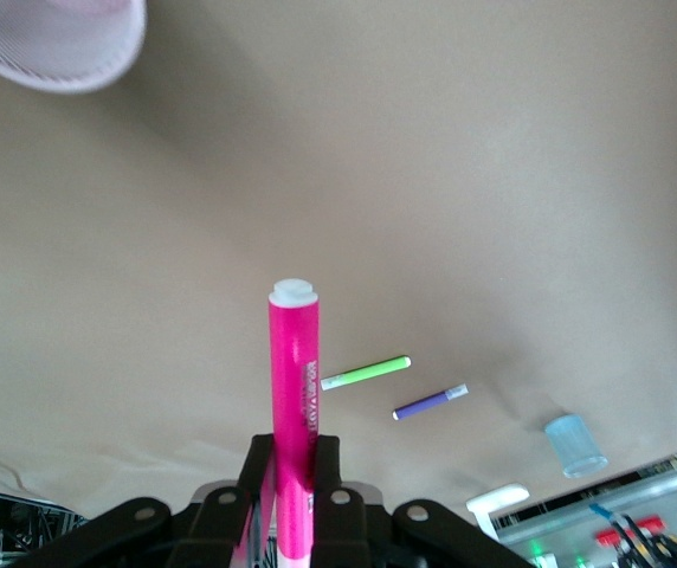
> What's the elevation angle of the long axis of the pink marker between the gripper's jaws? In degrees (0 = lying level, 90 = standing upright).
31 degrees
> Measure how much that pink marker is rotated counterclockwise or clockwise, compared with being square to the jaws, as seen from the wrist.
3 degrees CW
